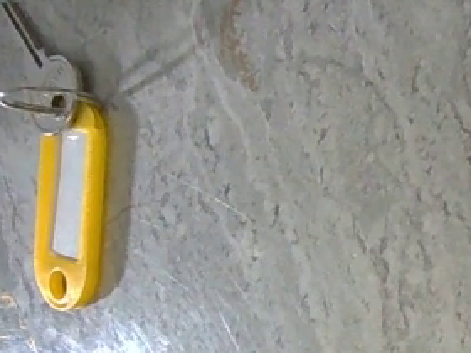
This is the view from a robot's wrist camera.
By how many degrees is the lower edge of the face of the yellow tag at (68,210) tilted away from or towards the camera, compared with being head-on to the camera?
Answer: Towards the camera by 1°.
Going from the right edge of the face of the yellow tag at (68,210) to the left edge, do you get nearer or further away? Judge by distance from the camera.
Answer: Further away.
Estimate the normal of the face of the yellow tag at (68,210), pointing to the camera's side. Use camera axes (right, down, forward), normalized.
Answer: x=-0.78, y=-0.05, z=-0.63
